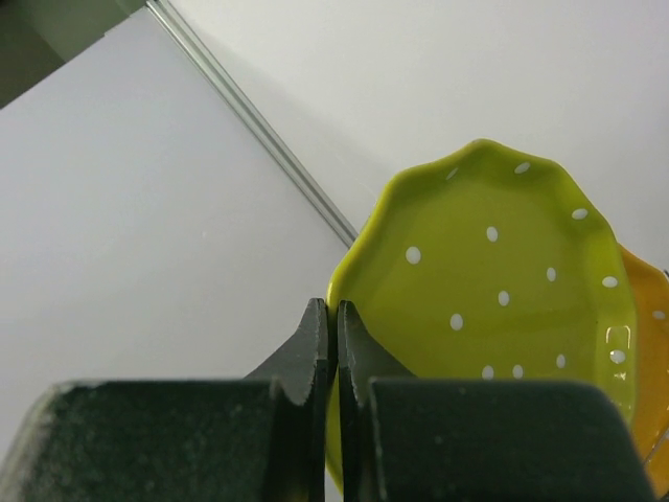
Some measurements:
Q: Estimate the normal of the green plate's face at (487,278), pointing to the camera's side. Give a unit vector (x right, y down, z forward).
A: x=0.41, y=-0.11, z=-0.90
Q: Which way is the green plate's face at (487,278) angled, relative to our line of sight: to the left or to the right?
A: right
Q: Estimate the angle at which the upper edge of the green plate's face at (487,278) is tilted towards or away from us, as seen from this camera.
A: away by 5 degrees
